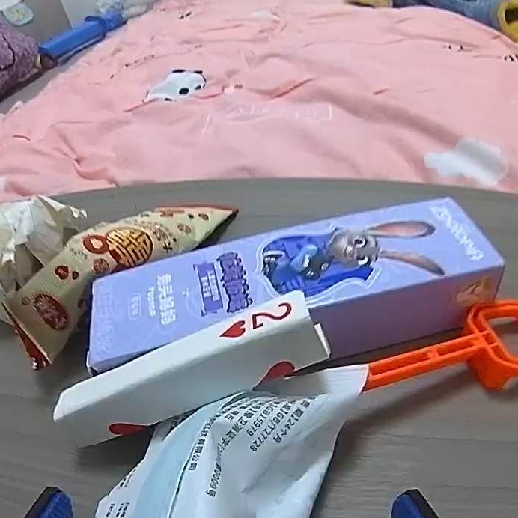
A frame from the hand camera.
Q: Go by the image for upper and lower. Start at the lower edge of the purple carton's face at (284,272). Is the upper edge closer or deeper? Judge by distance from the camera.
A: Deeper
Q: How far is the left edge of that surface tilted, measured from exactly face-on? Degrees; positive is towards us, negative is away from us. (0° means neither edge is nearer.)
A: -8
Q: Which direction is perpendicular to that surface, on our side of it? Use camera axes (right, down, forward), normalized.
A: [-0.14, -0.74, -0.66]
